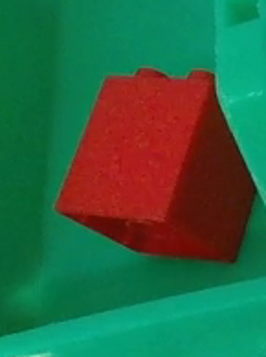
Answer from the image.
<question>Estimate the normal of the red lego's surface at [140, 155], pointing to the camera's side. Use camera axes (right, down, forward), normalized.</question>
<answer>[-0.55, -0.38, -0.74]</answer>
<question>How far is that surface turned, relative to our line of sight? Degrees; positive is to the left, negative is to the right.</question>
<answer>36</answer>
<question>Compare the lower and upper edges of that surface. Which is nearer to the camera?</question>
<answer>Lower</answer>
